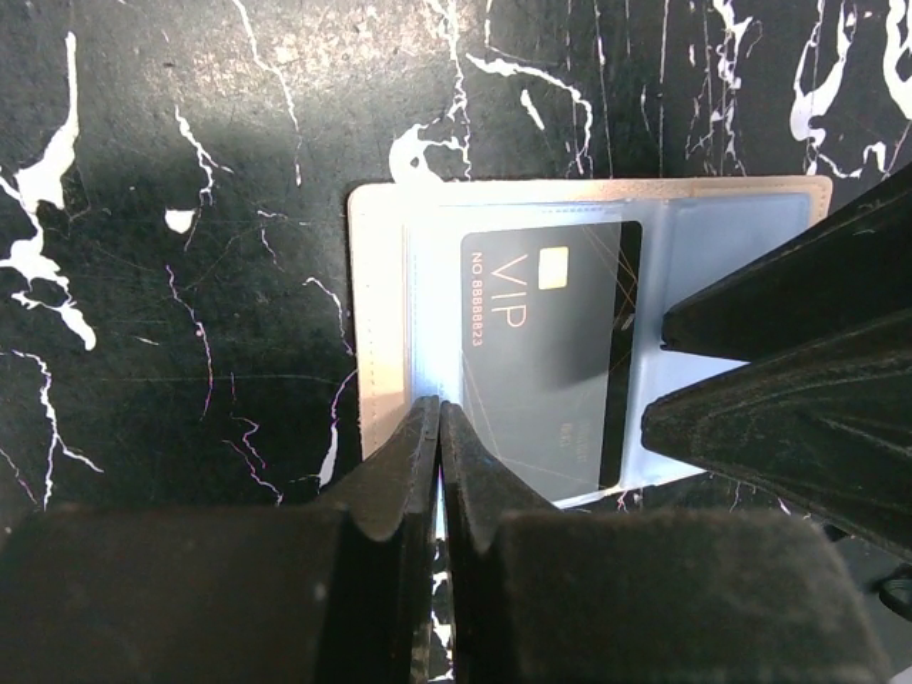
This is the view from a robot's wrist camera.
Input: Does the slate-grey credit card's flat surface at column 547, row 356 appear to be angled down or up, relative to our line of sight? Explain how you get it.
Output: Normal (right, down, forward): (0.36, 0.28, -0.89)
Result: Down.
